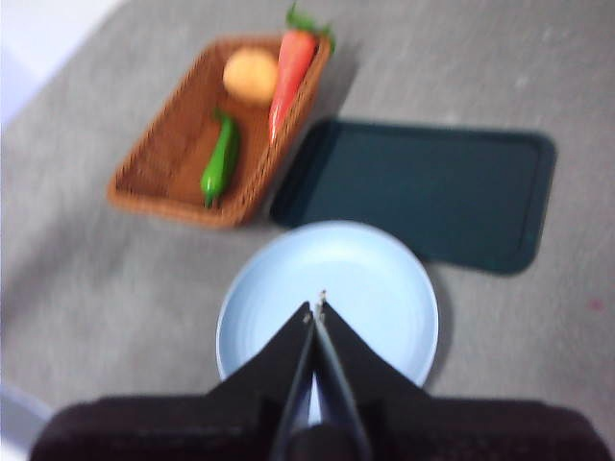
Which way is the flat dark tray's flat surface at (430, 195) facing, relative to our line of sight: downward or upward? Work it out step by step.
Normal (right, down, forward): [-0.32, -0.49, -0.81]
Result: Upward.
